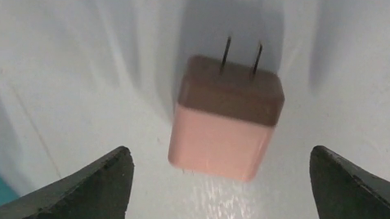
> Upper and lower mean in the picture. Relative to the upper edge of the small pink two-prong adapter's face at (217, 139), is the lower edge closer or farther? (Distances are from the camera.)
Farther
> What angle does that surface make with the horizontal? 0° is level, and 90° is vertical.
4 degrees
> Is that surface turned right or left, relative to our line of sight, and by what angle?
Left by 7 degrees
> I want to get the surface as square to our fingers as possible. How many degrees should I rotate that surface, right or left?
Turn it right by 6 degrees
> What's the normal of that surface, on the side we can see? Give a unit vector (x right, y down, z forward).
x=-0.16, y=0.50, z=-0.85
